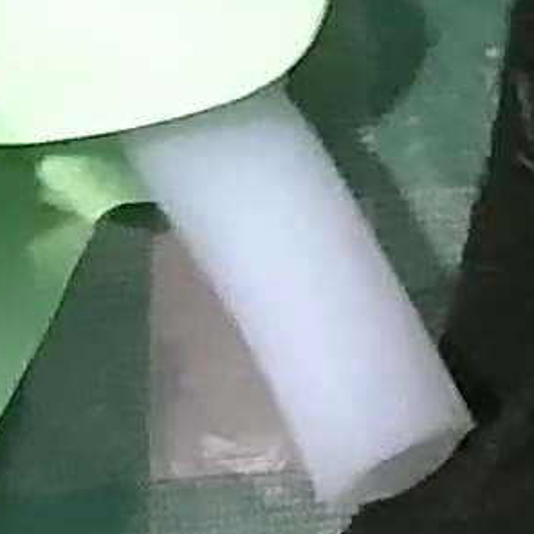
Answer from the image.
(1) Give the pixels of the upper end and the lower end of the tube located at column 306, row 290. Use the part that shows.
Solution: column 207, row 92 and column 408, row 488
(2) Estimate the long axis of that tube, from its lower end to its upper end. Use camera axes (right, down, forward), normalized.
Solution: (-0.44, -0.86, 0.27)
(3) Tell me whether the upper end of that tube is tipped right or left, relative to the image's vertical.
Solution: Left
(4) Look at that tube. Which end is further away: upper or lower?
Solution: Upper
